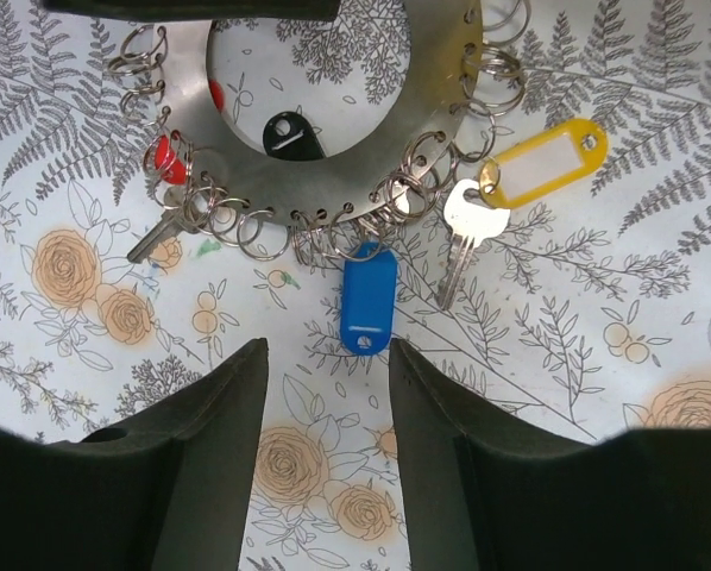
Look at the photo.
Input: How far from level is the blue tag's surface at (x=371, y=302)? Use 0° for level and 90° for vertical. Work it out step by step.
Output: Normal (right, down, forward): (-0.10, 0.10, -0.99)
Up: (-0.17, 0.11, -0.98)
Result: 4°
